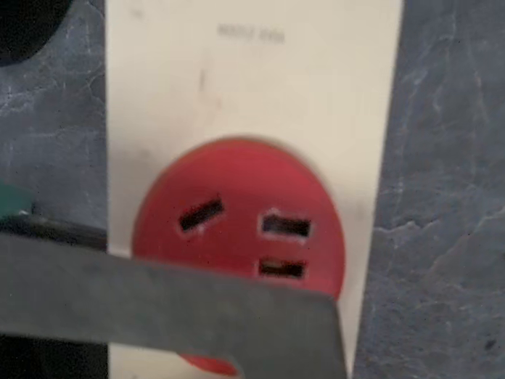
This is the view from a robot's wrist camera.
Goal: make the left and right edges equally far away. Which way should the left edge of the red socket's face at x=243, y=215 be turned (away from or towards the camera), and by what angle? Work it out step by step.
Normal (right, down, forward): [0.07, -0.04, -1.00]
Result: Turn it away from the camera by 3 degrees.
